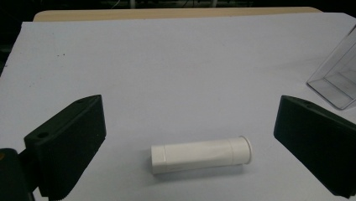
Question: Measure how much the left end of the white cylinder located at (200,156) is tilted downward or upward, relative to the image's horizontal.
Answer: down by 7°

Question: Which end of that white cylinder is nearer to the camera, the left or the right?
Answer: left

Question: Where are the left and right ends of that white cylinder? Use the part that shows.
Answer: (151,162) and (251,149)

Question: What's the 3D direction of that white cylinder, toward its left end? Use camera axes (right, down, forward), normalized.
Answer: (-0.98, 0.07, -0.18)

